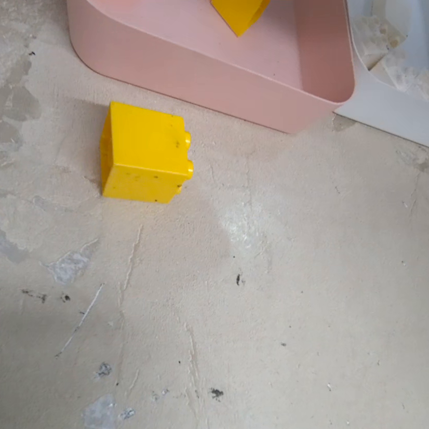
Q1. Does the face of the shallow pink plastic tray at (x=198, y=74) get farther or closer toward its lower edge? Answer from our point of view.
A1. farther

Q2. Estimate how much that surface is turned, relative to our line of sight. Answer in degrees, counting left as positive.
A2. 4

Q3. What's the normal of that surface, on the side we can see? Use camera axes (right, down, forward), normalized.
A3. x=-0.03, y=0.96, z=-0.29

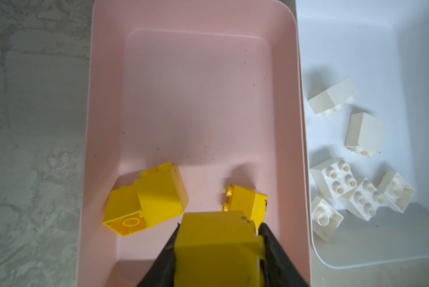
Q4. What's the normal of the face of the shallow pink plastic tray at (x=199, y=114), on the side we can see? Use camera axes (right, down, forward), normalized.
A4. x=0.08, y=-0.07, z=-0.99

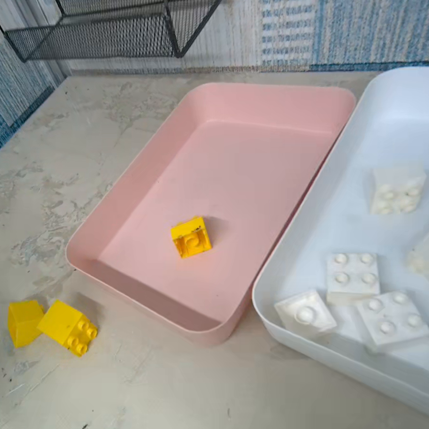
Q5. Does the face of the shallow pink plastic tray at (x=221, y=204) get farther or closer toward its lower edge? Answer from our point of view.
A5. closer

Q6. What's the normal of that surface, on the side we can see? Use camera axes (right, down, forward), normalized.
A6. x=-0.18, y=-0.67, z=-0.72

